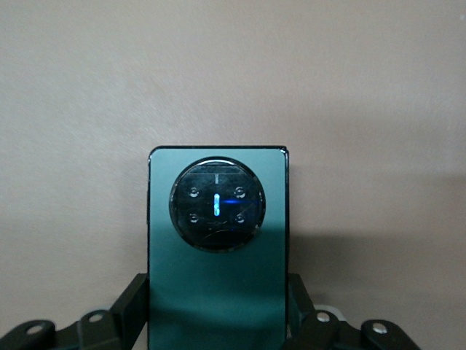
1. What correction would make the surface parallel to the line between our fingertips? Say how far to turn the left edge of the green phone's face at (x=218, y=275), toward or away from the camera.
Turn it 1° away from the camera
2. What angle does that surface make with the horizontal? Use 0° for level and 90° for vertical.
4°
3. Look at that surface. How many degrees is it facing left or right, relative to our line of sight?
3° left
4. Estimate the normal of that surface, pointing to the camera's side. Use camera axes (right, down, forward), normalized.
x=0.00, y=0.00, z=-1.00
